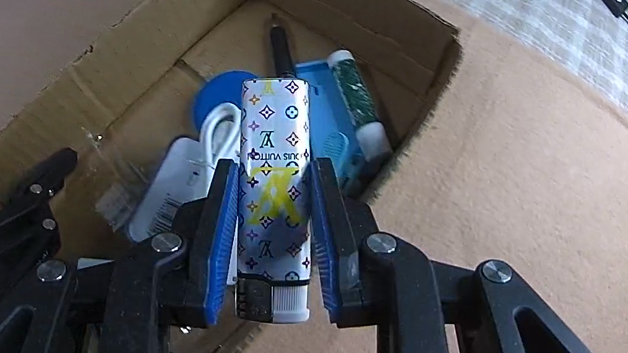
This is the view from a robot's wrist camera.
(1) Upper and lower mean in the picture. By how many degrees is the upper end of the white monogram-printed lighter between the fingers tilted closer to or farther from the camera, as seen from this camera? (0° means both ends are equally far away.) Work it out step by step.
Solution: Ends: upper (276, 77); lower (270, 322)
Axis, lower to upper (right, down, forward): x=0.00, y=-1.00, z=0.07
Result: 1 degree farther from the camera.
